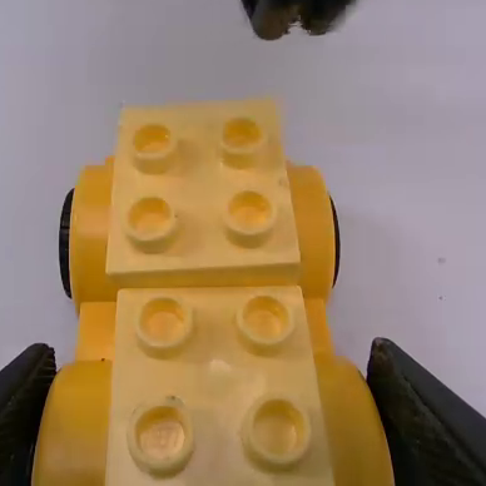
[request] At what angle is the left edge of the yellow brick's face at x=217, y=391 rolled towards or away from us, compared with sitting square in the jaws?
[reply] Towards by 2°
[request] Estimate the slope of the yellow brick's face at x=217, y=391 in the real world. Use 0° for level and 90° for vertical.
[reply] 3°
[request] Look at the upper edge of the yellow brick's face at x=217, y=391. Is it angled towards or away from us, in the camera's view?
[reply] Away
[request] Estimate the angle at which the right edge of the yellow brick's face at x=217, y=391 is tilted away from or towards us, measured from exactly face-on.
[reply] Away by 2°
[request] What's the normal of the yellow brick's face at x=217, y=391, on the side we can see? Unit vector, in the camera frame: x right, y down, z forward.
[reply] x=0.08, y=-0.49, z=-0.87
